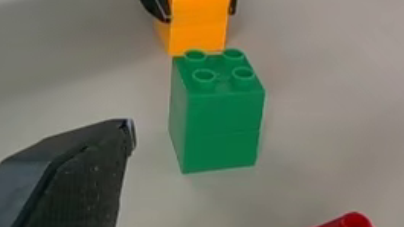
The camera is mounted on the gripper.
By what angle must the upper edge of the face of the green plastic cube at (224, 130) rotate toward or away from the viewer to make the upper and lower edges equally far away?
Turn it away from the viewer by 36 deg.
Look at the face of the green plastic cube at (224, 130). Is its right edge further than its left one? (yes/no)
Yes.
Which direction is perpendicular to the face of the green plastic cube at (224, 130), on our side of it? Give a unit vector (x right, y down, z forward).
x=0.21, y=0.54, z=-0.81
